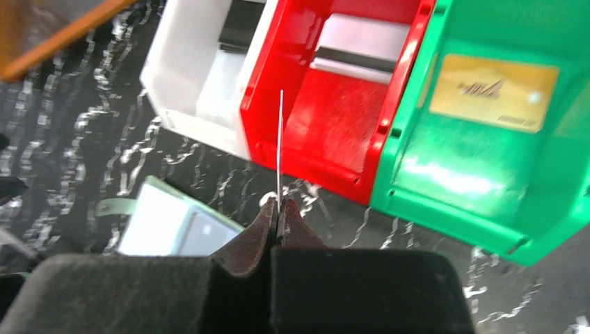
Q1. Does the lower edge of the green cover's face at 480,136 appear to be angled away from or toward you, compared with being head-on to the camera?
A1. toward

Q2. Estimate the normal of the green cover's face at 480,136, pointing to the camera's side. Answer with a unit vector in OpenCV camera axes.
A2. (-0.36, -0.08, -0.93)

